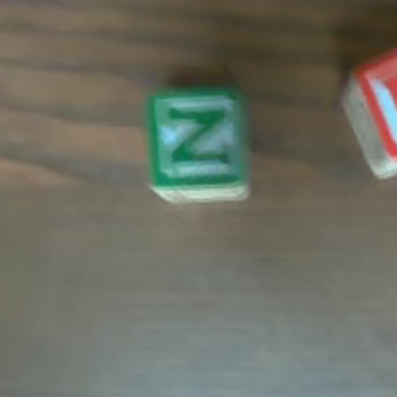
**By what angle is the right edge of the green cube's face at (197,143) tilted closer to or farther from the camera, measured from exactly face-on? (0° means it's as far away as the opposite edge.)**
5° closer

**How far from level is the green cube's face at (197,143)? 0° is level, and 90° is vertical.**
1°

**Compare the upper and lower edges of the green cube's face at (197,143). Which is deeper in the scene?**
Upper

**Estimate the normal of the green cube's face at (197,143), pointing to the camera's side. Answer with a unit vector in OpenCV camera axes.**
(-0.08, -0.11, -0.99)

